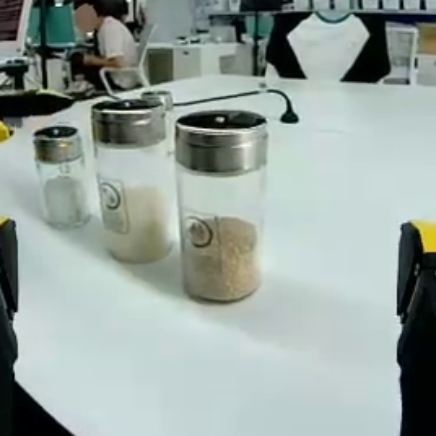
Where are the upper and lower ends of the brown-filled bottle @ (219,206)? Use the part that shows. (218,109) and (218,301)
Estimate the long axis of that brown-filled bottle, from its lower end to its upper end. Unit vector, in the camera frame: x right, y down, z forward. [0.00, -0.86, -0.51]
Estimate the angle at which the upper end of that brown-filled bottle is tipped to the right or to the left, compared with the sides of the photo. 0°
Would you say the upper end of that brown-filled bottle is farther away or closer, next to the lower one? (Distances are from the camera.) closer
